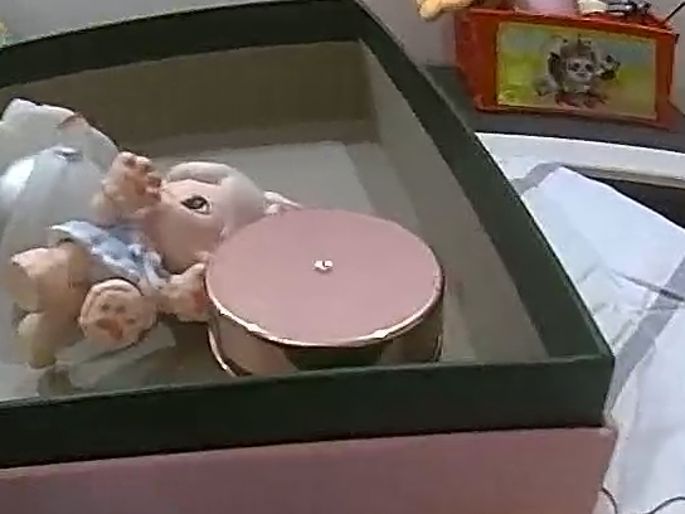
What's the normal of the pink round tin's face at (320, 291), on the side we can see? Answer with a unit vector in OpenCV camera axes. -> (-0.02, -0.81, -0.59)
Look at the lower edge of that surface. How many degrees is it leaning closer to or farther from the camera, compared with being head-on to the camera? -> closer by 52°
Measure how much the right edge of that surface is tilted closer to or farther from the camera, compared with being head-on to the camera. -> closer by 4°
